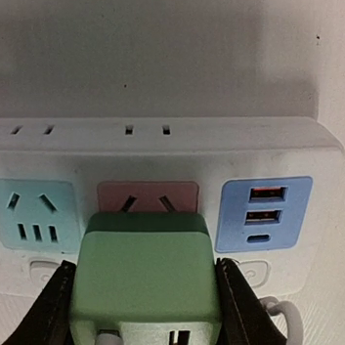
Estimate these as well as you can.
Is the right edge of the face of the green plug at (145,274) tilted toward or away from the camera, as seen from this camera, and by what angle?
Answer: 2 degrees away from the camera.
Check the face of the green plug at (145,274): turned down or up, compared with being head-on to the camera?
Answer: Up.
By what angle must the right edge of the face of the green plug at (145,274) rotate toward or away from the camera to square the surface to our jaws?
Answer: Turn it 2 degrees toward the camera.
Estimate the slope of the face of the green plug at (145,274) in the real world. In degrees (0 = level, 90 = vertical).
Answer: 87 degrees.
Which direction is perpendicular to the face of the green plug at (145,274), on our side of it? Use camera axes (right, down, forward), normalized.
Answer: x=0.06, y=-0.84, z=-0.55
